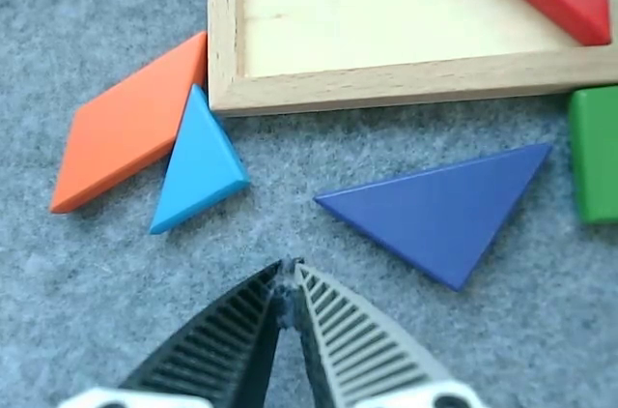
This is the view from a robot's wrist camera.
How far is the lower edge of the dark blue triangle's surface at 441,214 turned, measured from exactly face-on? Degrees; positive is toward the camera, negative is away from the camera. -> 3
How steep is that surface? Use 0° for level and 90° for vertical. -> 1°
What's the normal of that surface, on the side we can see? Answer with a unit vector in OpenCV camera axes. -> (-0.17, -0.08, -0.98)
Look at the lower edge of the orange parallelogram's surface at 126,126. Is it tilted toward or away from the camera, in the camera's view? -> toward the camera
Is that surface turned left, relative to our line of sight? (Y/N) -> Y
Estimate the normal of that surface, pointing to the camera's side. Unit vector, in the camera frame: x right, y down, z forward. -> (-0.18, -0.08, -0.98)
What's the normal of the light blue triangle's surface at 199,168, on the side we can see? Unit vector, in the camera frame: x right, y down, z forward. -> (-0.17, -0.07, -0.98)
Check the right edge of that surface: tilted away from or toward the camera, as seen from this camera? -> toward the camera
